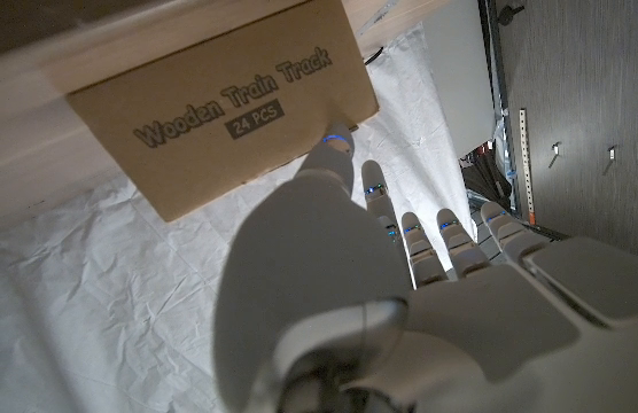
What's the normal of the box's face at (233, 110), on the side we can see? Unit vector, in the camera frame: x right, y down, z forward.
x=0.20, y=0.24, z=-0.95
